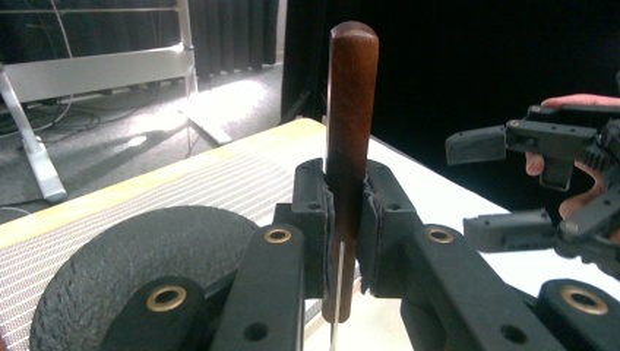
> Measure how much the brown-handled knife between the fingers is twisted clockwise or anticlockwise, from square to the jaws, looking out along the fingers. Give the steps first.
Ends: lower <341, 323>; upper <353, 22>
Axis, upper to lower (right, down, forward): x=0.00, y=0.93, z=0.37
Fingers: x=0.00, y=-0.30, z=0.95
Result: 0°.
